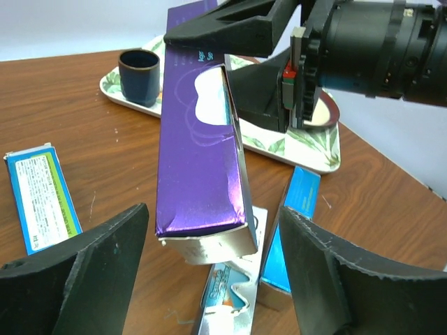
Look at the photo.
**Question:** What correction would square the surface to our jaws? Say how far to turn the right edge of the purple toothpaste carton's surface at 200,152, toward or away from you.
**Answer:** turn it away from me by 11 degrees

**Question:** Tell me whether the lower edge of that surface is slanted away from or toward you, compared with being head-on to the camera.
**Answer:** toward

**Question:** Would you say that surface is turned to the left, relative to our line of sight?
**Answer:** yes

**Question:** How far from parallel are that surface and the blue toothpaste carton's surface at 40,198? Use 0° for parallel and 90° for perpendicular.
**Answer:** 24 degrees

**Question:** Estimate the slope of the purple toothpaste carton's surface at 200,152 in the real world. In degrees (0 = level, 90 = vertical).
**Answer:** 26 degrees

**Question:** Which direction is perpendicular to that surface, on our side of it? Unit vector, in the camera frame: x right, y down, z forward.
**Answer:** (-0.19, -0.52, -0.83)

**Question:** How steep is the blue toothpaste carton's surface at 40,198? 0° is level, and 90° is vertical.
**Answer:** 2 degrees

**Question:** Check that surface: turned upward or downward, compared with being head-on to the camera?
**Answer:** up

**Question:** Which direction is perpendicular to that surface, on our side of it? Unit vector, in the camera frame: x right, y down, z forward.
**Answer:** (0.19, -0.67, -0.72)

